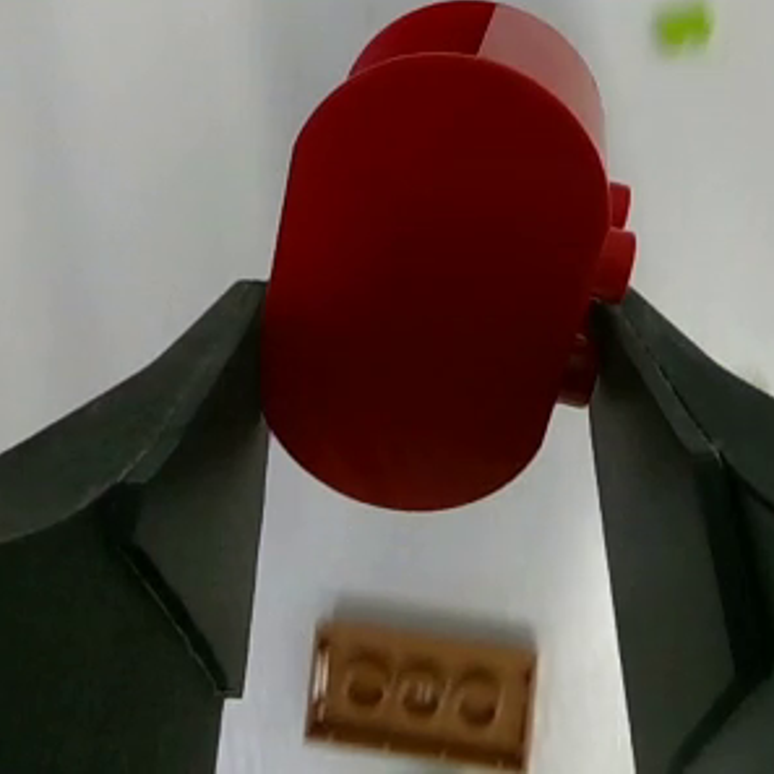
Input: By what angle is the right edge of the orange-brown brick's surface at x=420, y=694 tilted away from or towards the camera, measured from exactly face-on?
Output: Towards the camera by 8 degrees
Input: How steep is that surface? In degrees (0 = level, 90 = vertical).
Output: 5 degrees
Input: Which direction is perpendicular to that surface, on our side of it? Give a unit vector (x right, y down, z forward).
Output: [-0.17, -0.01, -0.99]
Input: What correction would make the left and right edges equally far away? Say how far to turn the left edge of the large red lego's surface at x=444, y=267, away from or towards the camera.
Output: Turn it towards the camera by 5 degrees
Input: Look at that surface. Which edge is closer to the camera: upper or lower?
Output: The upper edge
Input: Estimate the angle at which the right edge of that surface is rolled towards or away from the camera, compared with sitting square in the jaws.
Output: Towards the camera by 5 degrees
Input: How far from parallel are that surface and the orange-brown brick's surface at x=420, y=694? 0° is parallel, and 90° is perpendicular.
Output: 32 degrees
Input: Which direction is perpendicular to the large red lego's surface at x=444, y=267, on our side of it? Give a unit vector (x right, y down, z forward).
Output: [-0.14, 0.52, -0.84]
